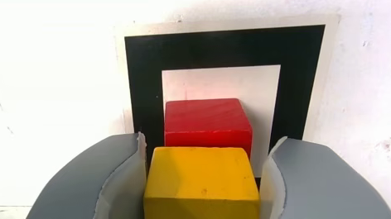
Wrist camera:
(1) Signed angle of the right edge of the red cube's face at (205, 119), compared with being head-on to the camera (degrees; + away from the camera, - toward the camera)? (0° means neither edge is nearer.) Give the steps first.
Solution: Normal (right, down, forward): (-0.01, -0.93, -0.36)
Result: 0
